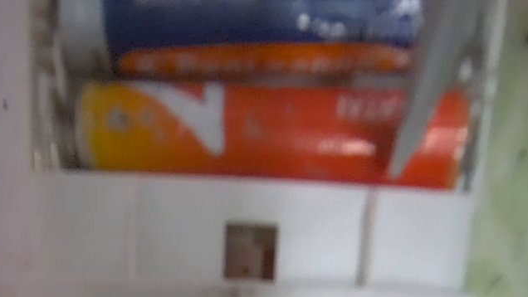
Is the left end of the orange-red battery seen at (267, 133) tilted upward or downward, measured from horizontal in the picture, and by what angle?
up by 3°
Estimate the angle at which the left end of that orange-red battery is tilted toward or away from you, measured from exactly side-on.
away by 1°
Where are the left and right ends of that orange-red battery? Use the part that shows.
(74, 124) and (466, 142)
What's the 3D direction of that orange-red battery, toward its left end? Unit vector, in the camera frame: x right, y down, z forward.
[-1.00, -0.05, 0.02]
